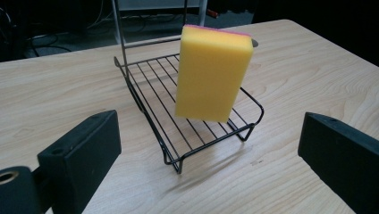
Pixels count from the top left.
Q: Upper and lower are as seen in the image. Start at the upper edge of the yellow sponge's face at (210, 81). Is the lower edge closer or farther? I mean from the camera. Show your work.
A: Normal (right, down, forward): x=-0.11, y=0.69, z=-0.72
Result: farther
